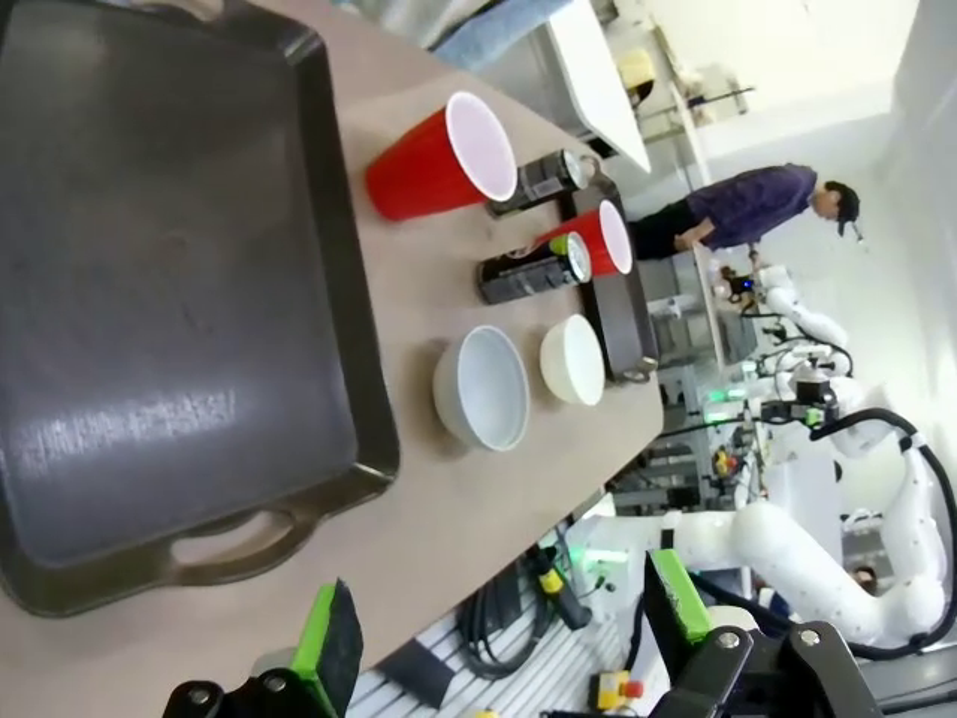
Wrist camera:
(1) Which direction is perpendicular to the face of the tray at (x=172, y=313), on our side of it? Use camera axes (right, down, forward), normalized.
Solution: [0.83, -0.18, -0.53]
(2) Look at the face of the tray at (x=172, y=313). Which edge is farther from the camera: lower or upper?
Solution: the upper edge
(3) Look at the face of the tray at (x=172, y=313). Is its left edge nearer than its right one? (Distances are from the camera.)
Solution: yep
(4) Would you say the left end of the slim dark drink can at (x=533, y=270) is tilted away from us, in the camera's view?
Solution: yep
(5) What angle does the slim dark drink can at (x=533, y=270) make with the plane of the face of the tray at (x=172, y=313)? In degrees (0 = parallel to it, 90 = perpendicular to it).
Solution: 88 degrees
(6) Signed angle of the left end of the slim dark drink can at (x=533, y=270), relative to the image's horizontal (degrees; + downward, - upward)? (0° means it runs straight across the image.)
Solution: 14
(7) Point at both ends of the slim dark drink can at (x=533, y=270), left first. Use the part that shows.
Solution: (x=477, y=285) and (x=589, y=257)
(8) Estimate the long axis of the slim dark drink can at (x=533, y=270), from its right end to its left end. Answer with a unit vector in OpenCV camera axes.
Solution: [-0.83, 0.14, 0.54]
